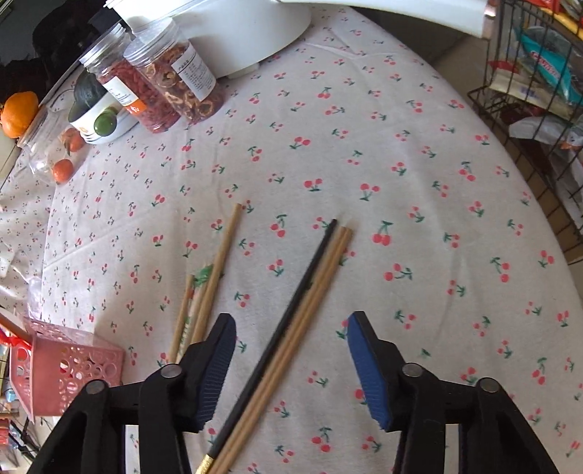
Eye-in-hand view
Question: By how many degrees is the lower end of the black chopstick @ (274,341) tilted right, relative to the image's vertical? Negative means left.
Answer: -28

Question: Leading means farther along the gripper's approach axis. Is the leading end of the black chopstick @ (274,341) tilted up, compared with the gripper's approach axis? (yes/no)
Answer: yes

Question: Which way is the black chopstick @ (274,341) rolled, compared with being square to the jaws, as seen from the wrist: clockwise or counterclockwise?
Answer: clockwise

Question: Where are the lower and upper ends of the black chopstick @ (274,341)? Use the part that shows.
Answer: (210,458) and (335,219)

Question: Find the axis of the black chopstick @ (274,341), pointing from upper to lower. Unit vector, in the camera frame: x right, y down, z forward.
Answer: x=-0.45, y=0.87, z=-0.20

